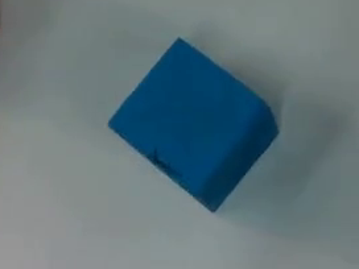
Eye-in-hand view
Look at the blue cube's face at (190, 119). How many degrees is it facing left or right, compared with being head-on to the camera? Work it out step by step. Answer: Normal (right, down, forward): x=-0.21, y=-0.24, z=-0.95
Result: Left by 12 degrees
